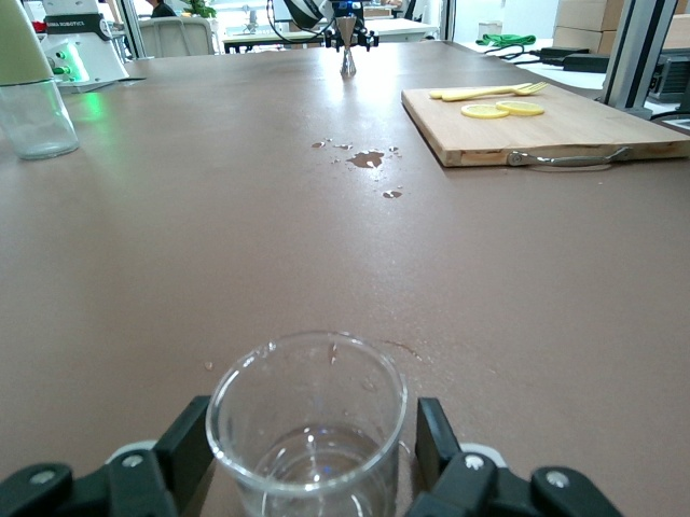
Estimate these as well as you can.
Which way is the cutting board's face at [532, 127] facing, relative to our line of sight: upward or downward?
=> Upward.
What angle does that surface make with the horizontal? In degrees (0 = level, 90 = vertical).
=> 0°.
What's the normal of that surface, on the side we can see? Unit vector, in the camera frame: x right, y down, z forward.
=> x=-0.05, y=-0.85, z=-0.53
